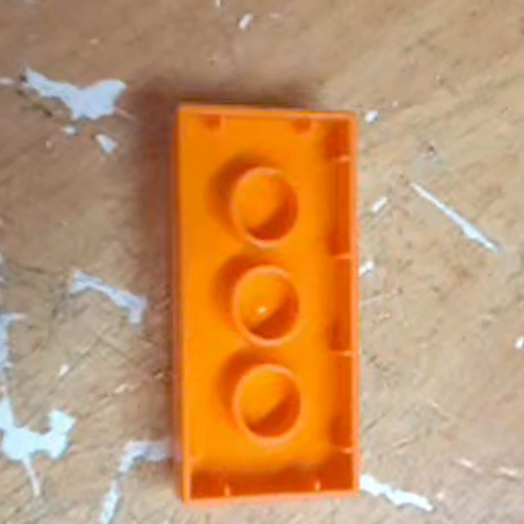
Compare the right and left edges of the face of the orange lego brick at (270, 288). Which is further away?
right

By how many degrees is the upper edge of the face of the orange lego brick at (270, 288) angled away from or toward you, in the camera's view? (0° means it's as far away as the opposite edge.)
2 degrees away

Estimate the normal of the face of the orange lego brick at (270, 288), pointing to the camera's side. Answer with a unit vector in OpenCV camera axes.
x=0.22, y=-0.05, z=-0.97

